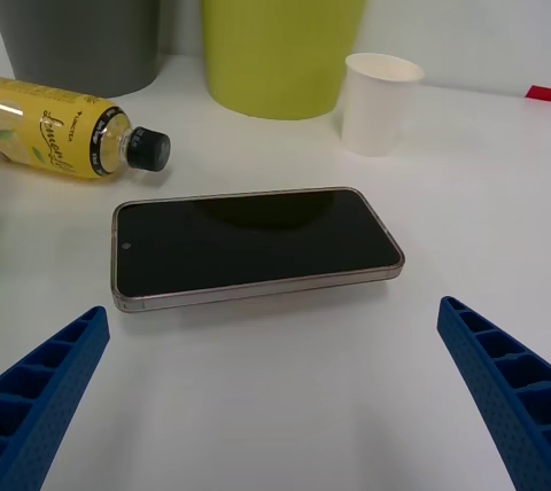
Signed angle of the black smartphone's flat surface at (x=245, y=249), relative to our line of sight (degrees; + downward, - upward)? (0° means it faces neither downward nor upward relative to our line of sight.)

-48

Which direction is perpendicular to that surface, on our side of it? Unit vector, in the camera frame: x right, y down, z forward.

[0.11, -0.74, -0.66]

